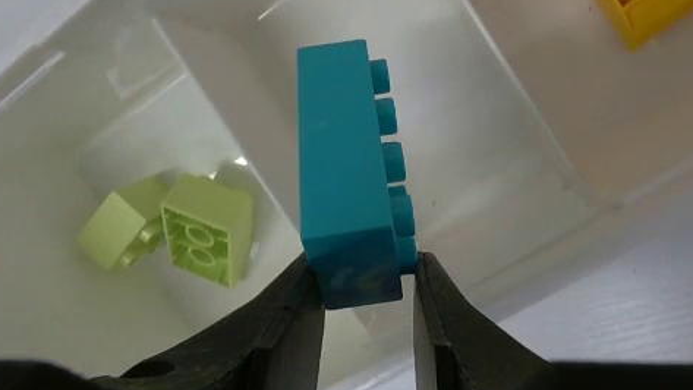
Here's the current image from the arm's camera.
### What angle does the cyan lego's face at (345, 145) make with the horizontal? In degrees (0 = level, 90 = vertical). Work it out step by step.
Normal (right, down, forward): x=-0.15, y=-0.62, z=-0.77
Up: x=-0.20, y=0.21, z=-0.96
Result: 51°

